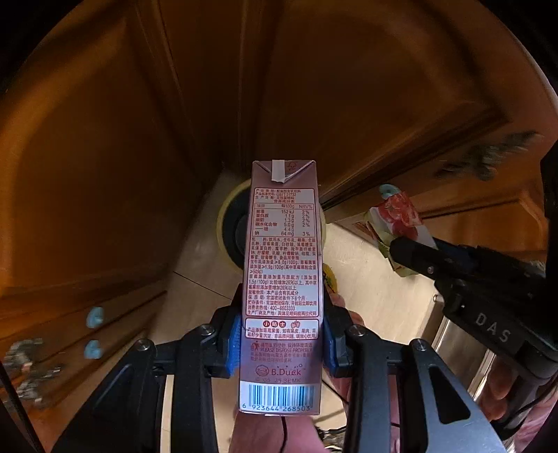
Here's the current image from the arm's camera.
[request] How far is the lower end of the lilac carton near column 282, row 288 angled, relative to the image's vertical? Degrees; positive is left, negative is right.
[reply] 2
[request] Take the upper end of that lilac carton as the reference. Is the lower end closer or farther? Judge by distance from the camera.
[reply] closer
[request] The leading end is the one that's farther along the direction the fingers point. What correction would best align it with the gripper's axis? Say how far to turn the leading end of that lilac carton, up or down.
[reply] turn it 54° down
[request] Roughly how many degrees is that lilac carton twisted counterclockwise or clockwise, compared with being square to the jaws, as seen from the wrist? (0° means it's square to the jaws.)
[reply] 3° clockwise
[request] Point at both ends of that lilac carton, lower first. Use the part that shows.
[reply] column 277, row 414 and column 285, row 159
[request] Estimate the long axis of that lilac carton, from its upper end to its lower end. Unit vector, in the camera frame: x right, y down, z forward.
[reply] x=-0.03, y=0.92, z=-0.39
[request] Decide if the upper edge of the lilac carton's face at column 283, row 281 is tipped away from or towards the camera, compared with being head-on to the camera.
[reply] away from the camera
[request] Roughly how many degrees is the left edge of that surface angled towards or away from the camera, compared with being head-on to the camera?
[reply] 1° towards the camera
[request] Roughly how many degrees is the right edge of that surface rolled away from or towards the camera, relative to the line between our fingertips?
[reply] 1° towards the camera
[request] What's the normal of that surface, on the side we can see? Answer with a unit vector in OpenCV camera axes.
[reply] x=0.00, y=-0.40, z=-0.92
